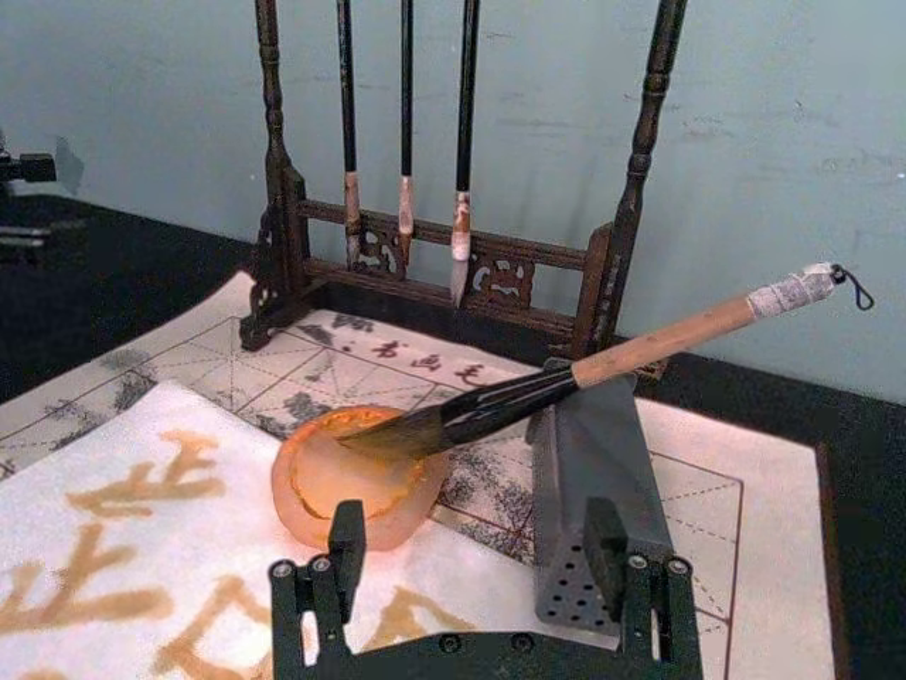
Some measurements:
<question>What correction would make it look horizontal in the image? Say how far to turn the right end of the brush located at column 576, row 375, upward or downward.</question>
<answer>turn it downward by 21 deg</answer>
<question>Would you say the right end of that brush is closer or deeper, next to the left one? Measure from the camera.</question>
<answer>closer</answer>
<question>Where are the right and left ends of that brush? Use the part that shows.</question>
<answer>column 845, row 272 and column 347, row 463</answer>
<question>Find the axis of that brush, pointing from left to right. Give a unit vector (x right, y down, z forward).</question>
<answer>(0.86, -0.38, -0.35)</answer>
